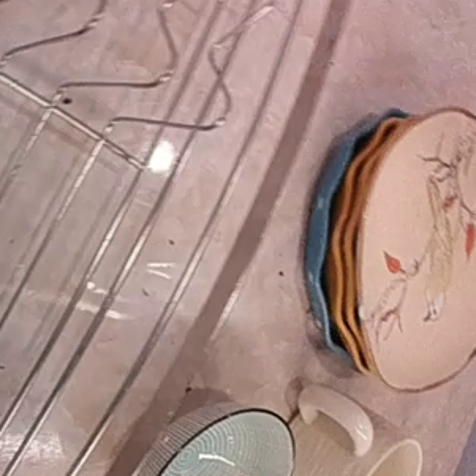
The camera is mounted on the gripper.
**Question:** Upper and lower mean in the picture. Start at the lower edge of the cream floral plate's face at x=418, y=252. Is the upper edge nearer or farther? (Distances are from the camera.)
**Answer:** nearer

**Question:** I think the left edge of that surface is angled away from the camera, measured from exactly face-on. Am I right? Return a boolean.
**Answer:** false

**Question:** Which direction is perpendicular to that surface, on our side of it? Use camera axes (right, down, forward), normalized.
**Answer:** (0.55, 0.13, -0.82)

